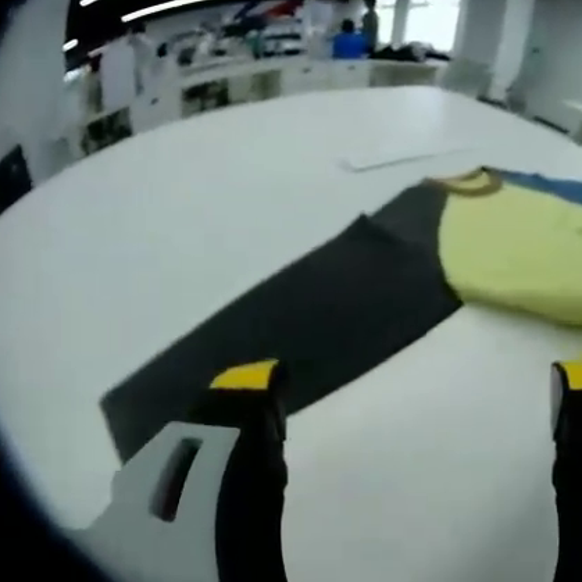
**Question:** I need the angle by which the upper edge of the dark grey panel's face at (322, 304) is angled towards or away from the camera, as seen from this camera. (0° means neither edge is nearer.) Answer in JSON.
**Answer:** {"direction": "away", "degrees": 38}

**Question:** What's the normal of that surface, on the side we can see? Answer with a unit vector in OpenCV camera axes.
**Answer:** (-0.17, -0.65, -0.74)

